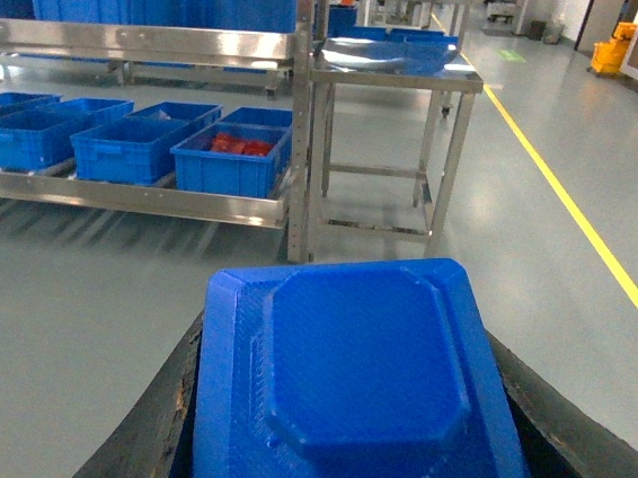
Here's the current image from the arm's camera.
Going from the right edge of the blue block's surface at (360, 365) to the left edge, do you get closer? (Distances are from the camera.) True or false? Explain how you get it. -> Normal (right, down, forward): (0.10, -0.50, -0.86)
Result: true
